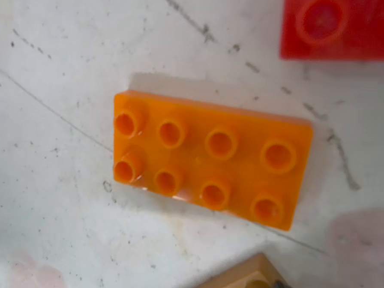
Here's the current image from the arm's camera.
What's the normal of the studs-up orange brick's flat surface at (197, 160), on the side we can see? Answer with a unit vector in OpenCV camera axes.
x=-0.33, y=0.27, z=-0.90
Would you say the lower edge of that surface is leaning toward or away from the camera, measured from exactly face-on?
away
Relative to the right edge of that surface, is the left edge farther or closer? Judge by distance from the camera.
farther
